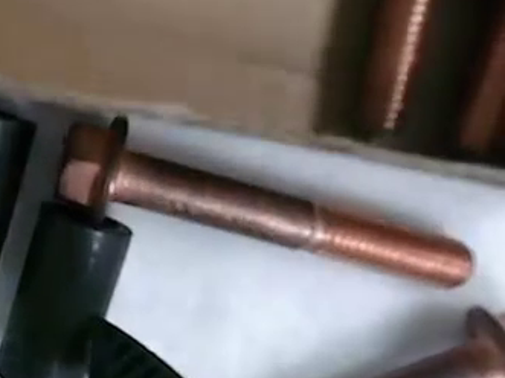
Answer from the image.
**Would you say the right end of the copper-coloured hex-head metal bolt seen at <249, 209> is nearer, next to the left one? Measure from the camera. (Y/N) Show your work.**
Ends: right <472, 271>; left <61, 157>
Axis, left to right (right, down, forward): [0.92, 0.28, 0.27]
Result: N

